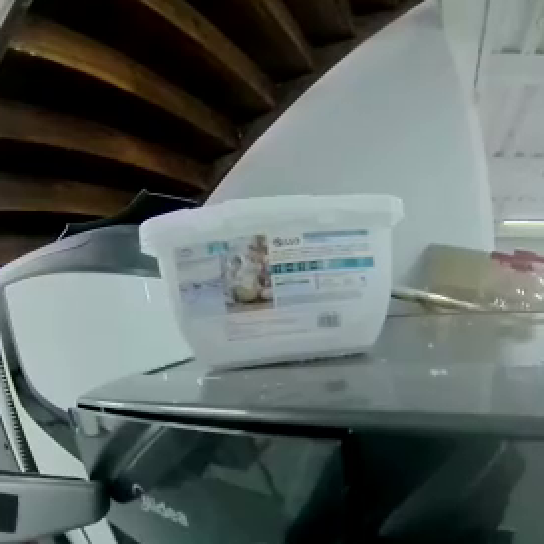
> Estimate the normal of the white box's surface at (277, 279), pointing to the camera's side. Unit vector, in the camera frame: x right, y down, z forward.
[-0.08, -0.04, -1.00]
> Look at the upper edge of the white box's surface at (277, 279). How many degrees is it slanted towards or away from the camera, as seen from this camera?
1° away from the camera.
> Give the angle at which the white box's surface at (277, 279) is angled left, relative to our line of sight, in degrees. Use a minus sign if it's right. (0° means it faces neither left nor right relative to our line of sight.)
3
